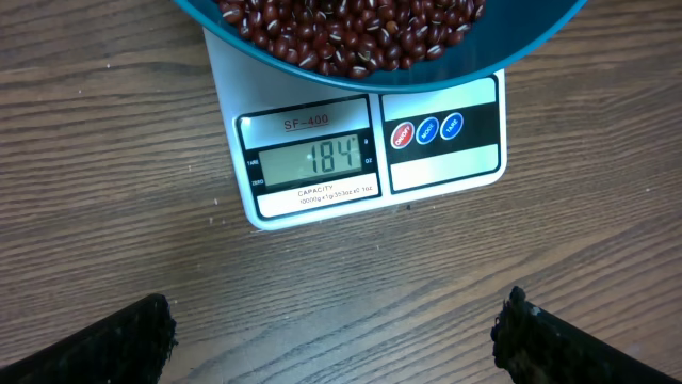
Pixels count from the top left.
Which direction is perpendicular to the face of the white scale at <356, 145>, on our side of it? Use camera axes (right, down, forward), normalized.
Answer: x=0.17, y=0.22, z=-0.96
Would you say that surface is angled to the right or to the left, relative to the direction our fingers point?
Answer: To the right
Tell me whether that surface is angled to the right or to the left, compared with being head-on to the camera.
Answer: To the right
